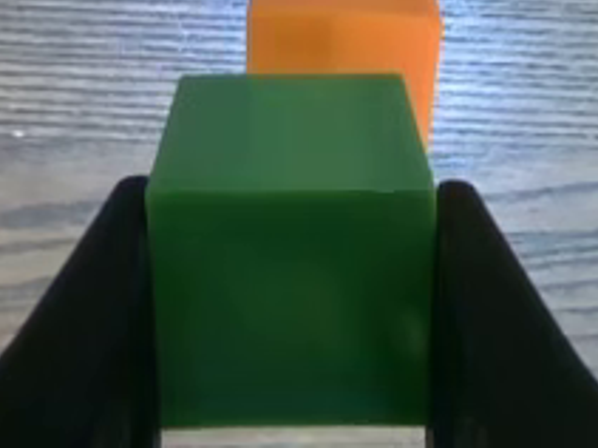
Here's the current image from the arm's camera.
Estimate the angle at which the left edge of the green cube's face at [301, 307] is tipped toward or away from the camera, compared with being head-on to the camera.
1° toward
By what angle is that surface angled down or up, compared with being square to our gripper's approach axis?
22° up
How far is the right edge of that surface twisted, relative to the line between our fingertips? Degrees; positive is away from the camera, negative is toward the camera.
1
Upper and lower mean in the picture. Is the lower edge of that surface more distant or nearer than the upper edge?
more distant
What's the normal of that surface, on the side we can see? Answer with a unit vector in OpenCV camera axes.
[0.02, 0.39, -0.92]
